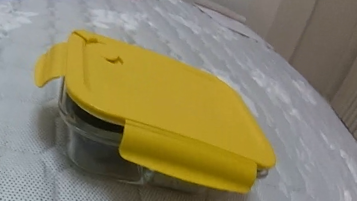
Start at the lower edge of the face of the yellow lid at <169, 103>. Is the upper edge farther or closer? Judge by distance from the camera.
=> farther
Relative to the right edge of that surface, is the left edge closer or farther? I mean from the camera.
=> closer
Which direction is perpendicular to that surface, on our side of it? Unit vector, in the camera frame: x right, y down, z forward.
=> x=0.44, y=-0.81, z=-0.39
